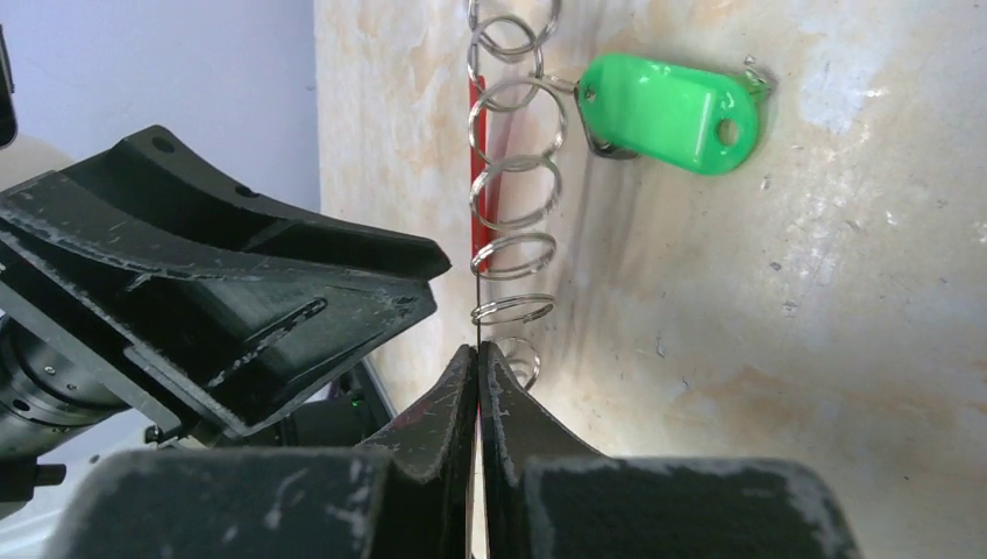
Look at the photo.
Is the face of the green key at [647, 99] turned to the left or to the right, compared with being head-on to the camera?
left
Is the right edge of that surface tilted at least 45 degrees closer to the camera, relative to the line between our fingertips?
yes
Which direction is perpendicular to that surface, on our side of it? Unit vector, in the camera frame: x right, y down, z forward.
x=-0.90, y=0.13, z=-0.41
